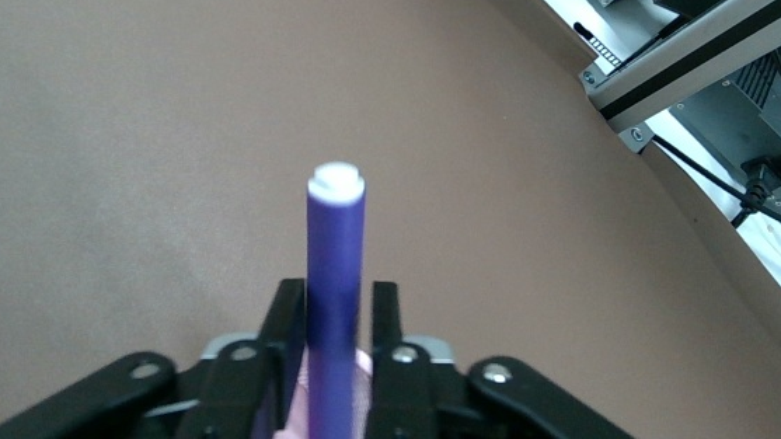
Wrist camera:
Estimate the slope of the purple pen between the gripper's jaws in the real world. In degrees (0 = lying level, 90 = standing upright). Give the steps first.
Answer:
Ends: upper 338,163; lower 328,438
Axis, lower to upper (right, down, forward): [0.06, -0.88, -0.48]
Up: [0.39, -0.28, -0.88]
Result: 44°
